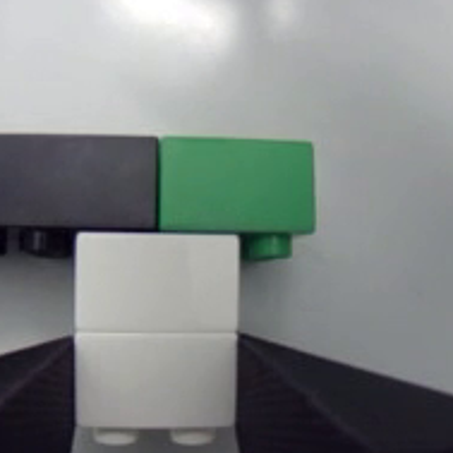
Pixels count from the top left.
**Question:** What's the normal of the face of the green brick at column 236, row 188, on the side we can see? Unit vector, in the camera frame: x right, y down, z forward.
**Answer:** [0.18, -0.11, -0.98]

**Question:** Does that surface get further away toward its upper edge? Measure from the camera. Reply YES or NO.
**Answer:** YES

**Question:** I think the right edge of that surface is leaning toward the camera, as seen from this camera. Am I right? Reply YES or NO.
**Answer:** NO

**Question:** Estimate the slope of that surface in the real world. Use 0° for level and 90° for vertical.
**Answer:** 4 degrees

